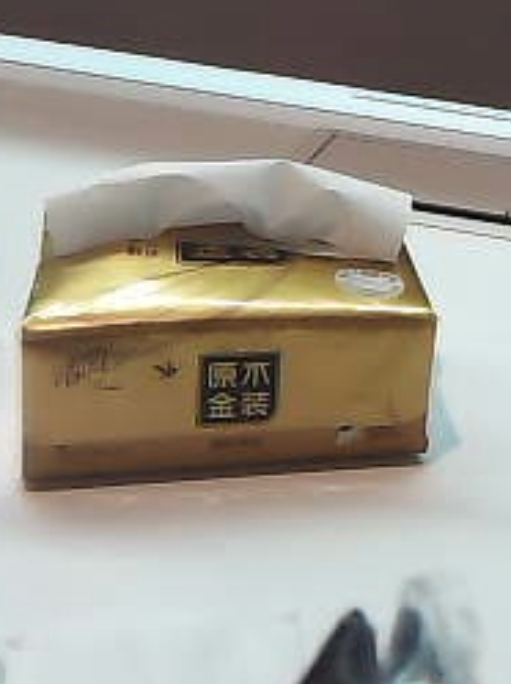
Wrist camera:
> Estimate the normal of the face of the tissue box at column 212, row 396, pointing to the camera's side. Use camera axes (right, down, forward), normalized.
x=0.11, y=0.46, z=-0.88
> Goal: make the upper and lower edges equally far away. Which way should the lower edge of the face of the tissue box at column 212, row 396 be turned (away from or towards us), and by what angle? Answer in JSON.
{"turn": "towards", "degrees": 30}
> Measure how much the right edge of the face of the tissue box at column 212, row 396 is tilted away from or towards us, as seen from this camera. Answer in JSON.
{"direction": "away", "degrees": 6}
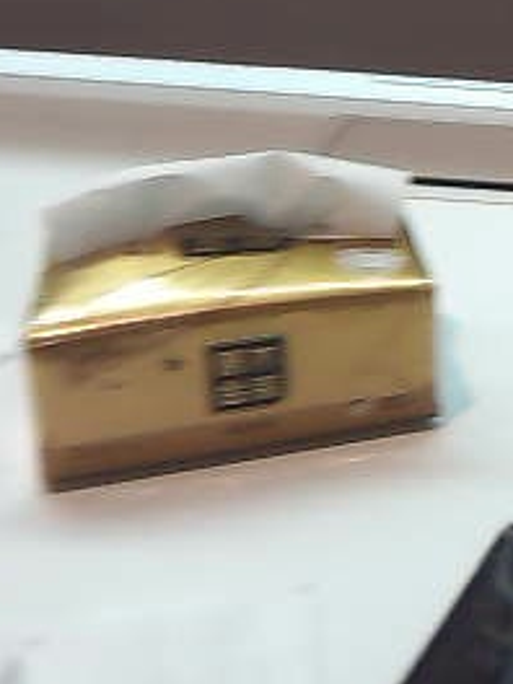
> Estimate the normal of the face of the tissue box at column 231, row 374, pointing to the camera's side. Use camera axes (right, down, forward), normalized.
x=0.09, y=0.45, z=-0.89
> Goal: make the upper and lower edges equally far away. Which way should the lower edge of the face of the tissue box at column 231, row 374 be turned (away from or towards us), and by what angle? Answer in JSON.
{"turn": "towards", "degrees": 28}
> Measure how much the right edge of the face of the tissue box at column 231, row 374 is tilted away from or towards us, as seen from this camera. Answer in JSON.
{"direction": "away", "degrees": 5}
